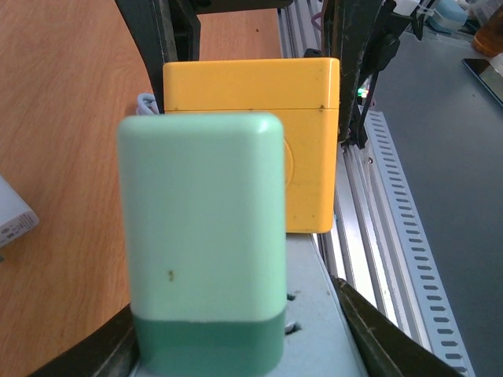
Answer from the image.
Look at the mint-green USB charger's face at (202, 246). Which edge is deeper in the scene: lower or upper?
Lower
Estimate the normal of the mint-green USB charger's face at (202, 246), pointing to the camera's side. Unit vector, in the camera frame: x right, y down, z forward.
[0.00, 0.15, -0.99]
